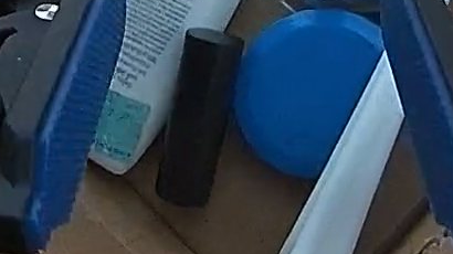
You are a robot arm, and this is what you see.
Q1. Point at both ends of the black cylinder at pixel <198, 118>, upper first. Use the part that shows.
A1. <217, 30> and <178, 206>

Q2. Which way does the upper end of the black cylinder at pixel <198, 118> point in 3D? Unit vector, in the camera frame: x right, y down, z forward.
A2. x=0.20, y=-0.90, z=-0.39

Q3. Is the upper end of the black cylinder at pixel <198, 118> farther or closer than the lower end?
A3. closer

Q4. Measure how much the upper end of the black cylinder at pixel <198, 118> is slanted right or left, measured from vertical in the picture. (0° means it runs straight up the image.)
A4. right by 12 degrees

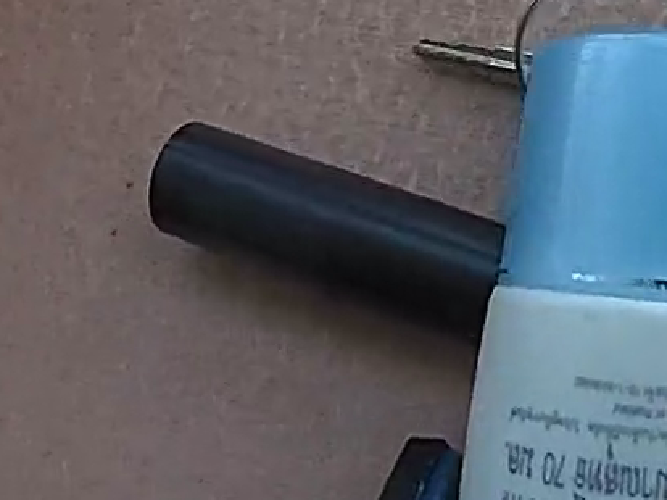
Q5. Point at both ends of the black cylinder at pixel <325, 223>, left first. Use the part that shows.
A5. <157, 158> and <495, 285>

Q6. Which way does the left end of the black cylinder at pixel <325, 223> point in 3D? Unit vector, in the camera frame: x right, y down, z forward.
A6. x=-0.86, y=-0.32, z=0.40

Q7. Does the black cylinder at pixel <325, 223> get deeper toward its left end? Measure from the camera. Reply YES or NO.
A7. YES

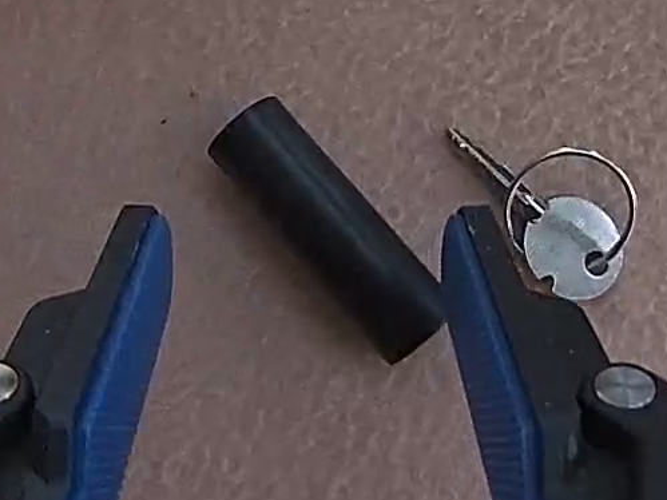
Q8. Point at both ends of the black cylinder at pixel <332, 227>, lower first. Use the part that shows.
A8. <425, 341> and <241, 111>

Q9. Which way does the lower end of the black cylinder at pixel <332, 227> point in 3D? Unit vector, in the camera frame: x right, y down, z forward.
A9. x=0.62, y=0.78, z=-0.06

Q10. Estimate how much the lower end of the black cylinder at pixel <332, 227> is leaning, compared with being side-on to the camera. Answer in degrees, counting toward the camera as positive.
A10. 5

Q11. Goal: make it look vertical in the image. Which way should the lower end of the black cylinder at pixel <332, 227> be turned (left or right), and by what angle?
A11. turn it left by 39 degrees

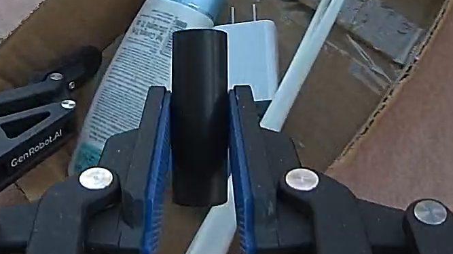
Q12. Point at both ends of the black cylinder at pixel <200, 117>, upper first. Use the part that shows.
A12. <200, 28> and <199, 206>

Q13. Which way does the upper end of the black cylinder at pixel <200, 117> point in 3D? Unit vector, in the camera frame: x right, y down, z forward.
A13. x=0.01, y=-0.99, z=-0.15

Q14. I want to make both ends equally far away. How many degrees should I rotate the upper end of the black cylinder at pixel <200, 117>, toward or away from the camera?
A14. turn it away from the camera by 8 degrees

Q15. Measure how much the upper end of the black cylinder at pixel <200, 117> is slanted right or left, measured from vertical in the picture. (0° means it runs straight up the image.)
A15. 0 degrees

